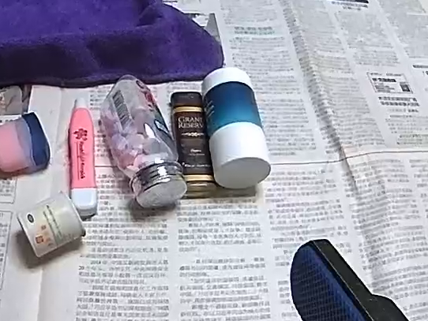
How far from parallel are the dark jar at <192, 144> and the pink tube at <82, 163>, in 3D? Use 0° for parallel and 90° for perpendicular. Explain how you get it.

Ends: lower <201, 197>; upper <182, 90>
Axis, upper to lower (right, down, forward): [0.16, 0.82, -0.55]
Other ends: upper <80, 106>; lower <83, 219>
Other axis, lower to upper: [-0.18, -0.83, 0.53]
Result: 2°.

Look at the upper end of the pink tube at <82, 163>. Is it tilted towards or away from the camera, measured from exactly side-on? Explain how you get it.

Ends: upper <80, 106>; lower <83, 219>
Axis, lower to upper (right, down, forward): [-0.18, -0.83, 0.53]
Result: Away.

